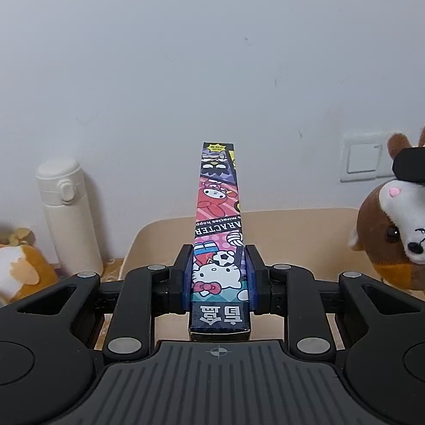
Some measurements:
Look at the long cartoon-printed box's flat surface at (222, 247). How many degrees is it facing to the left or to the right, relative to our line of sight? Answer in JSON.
{"direction": "right", "degrees": 3}
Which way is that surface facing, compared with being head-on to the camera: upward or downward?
Up
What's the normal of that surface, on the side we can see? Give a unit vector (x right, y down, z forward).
(0.02, -0.81, -0.59)
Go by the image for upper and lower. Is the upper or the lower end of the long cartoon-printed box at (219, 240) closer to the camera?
Lower
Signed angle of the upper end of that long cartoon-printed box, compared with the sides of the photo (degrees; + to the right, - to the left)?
2
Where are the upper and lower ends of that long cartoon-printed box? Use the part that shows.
(222, 142) and (216, 337)
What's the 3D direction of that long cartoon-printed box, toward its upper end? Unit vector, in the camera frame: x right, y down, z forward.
(0.04, -0.59, 0.81)
